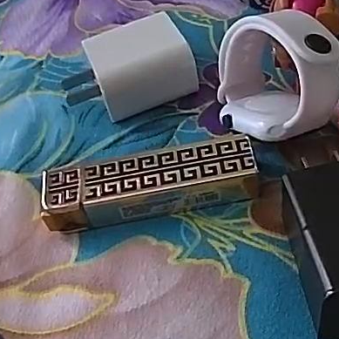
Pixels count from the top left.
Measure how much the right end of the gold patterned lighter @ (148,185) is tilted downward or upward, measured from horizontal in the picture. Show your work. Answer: Ends: right (256,164); left (39,206)
Result: 11° up
